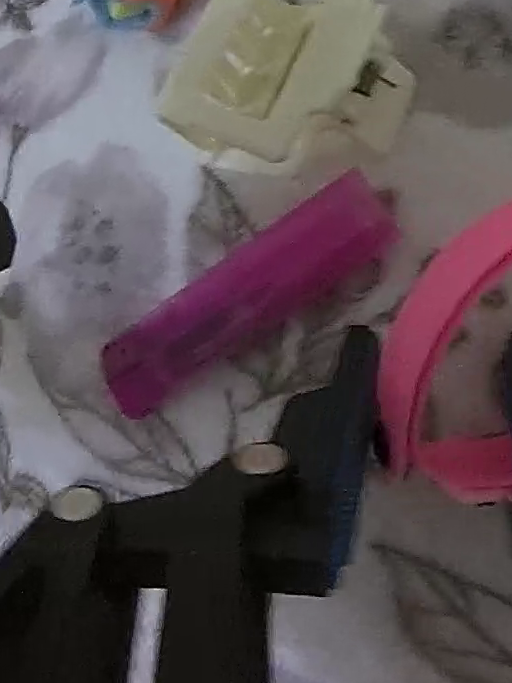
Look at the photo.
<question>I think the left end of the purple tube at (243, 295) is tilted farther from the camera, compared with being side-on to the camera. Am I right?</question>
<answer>yes</answer>
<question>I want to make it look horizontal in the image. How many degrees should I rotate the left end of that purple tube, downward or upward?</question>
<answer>turn it up by 35 degrees</answer>
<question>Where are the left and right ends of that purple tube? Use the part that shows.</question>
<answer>(105, 390) and (382, 200)</answer>
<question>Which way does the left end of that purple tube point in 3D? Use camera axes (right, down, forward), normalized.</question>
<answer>[-0.79, 0.53, 0.31]</answer>
